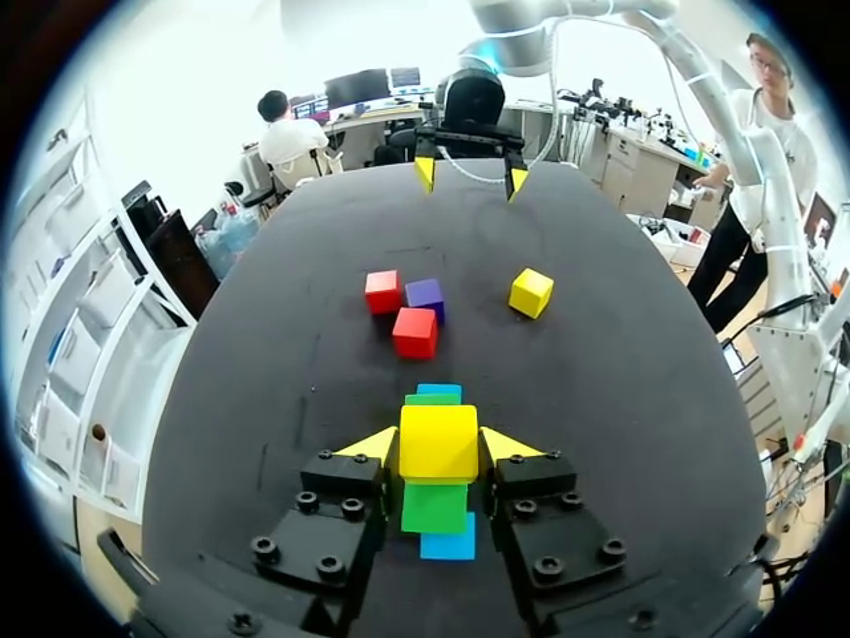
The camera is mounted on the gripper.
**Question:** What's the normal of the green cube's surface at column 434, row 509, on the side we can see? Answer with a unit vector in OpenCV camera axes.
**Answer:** x=-0.09, y=-0.65, z=-0.76

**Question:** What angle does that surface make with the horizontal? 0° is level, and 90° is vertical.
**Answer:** 0°

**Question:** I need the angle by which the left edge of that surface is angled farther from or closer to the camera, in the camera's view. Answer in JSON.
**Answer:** {"direction": "farther", "degrees": 4}

